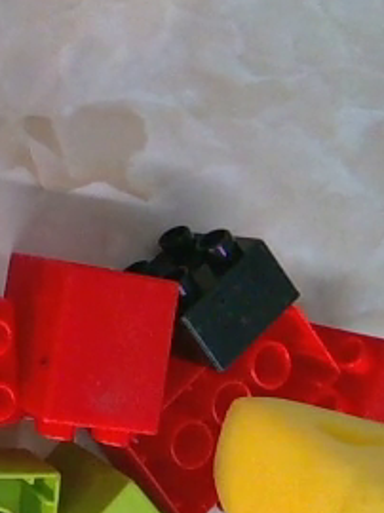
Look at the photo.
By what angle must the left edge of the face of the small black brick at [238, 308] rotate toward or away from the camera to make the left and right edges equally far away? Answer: turn it 41 degrees away from the camera
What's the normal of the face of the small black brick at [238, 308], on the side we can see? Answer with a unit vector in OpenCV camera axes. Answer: x=0.61, y=0.06, z=-0.79
